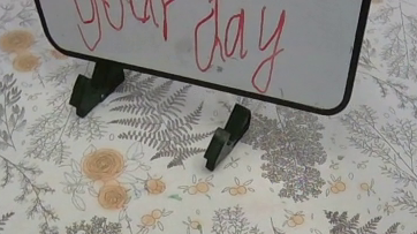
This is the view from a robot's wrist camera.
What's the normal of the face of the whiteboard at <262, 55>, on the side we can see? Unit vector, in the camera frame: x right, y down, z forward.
(-0.45, 0.47, -0.76)

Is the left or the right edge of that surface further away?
left

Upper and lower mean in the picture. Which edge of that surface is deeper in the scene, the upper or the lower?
lower

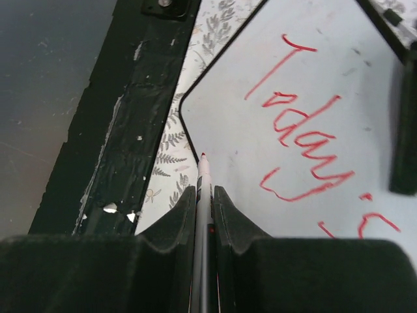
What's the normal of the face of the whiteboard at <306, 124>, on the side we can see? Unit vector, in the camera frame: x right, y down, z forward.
(-0.73, 0.01, -0.68)

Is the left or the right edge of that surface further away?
left

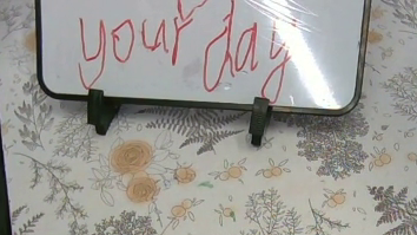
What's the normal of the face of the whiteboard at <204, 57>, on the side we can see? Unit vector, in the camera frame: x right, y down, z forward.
(-0.27, -0.15, -0.95)

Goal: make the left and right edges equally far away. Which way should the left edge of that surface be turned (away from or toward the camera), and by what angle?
turn it toward the camera by 16°

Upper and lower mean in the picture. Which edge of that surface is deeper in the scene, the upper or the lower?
upper

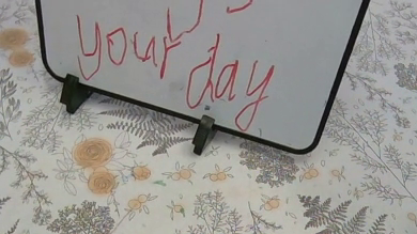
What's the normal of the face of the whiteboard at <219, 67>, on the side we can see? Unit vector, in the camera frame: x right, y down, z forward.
(-0.34, 0.37, -0.86)

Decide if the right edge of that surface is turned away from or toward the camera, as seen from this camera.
toward

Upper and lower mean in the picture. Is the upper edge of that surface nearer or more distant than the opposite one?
nearer

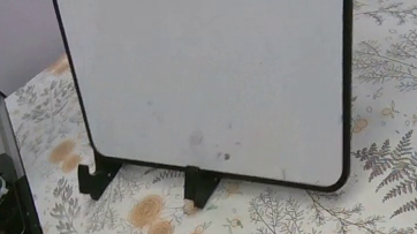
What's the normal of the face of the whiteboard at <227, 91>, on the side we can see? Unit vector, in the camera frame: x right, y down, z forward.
(-0.62, 0.22, -0.75)

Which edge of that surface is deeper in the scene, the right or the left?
left

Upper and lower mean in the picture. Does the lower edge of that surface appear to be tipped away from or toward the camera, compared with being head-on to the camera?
away

